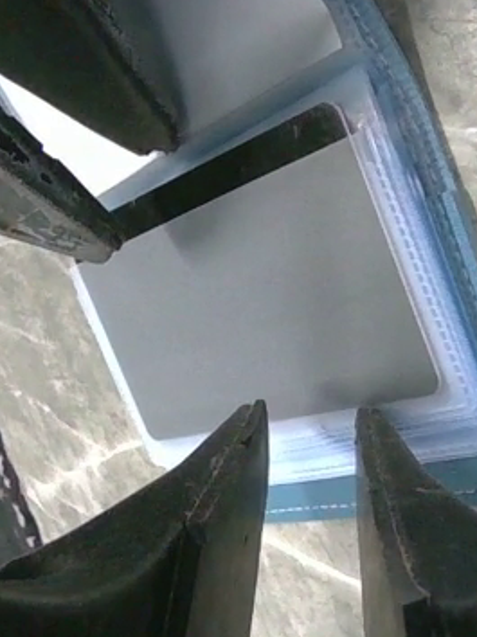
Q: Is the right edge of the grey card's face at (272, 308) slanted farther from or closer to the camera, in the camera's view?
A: closer to the camera
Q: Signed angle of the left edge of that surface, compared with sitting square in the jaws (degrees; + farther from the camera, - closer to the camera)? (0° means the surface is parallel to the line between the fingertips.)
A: 33
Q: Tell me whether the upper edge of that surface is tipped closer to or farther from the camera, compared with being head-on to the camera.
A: closer to the camera
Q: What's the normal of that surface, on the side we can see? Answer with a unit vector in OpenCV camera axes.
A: x=-0.64, y=0.32, z=-0.70
